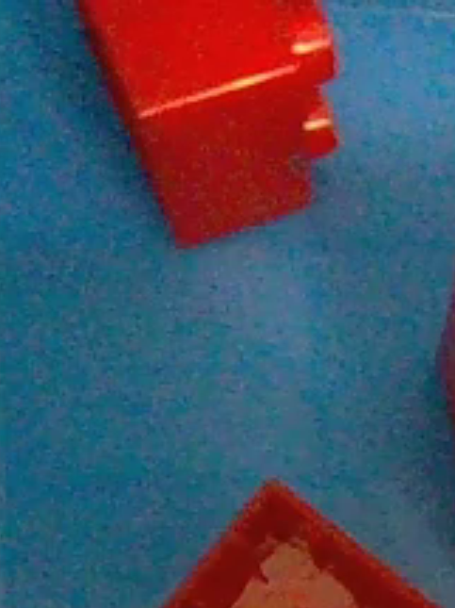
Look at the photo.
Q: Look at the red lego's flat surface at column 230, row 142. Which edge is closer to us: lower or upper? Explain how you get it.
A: Normal (right, down, forward): x=0.35, y=0.83, z=-0.44
Result: The upper edge
